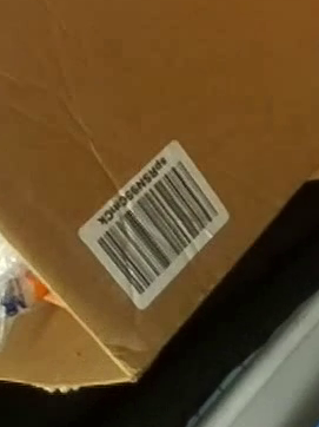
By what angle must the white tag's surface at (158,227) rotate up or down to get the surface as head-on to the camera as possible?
Turn it down by 8°.
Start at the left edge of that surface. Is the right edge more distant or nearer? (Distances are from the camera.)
More distant.
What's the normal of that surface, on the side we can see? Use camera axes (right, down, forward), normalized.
[0.52, -0.13, -0.85]
